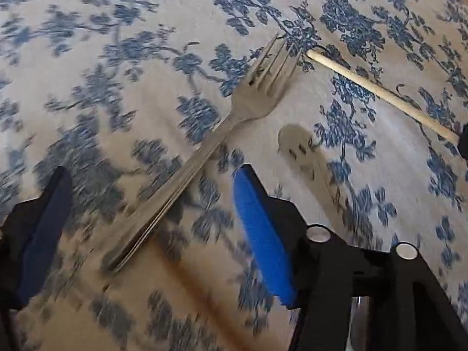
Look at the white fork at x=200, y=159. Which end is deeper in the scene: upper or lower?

upper

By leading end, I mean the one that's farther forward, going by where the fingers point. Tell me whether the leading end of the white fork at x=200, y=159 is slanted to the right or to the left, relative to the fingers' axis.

right

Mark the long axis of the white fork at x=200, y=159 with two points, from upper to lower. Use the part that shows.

x=293, y=44 and x=98, y=266

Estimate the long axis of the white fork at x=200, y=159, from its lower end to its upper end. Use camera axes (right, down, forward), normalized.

(0.59, -0.74, 0.31)

